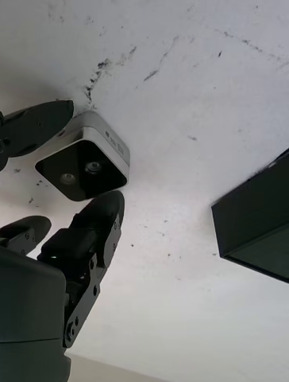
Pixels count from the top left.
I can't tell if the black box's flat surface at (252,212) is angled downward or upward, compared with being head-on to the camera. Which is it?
upward
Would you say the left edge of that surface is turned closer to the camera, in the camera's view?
no
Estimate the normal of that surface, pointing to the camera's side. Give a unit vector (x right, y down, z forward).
[-0.81, -0.37, -0.45]
